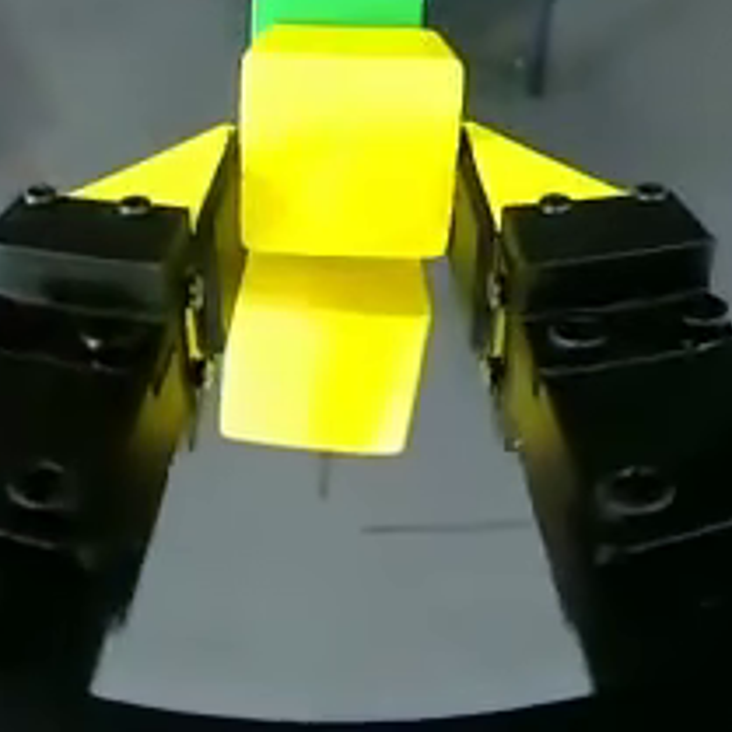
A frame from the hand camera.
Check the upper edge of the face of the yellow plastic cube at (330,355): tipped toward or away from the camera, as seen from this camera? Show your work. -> Normal (right, down, forward): x=0.01, y=0.57, z=-0.82
Result: toward
